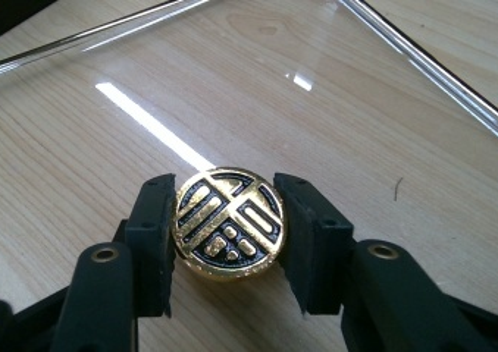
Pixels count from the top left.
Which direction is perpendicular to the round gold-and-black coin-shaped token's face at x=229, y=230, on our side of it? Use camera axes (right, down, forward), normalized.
[0.05, -0.43, -0.90]
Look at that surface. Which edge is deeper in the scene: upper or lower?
The upper edge.
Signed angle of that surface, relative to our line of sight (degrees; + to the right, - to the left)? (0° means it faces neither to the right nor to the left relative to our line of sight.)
0
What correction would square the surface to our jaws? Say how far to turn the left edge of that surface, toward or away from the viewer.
Turn it toward the viewer by 6 deg.
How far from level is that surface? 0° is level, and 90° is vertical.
2 deg.
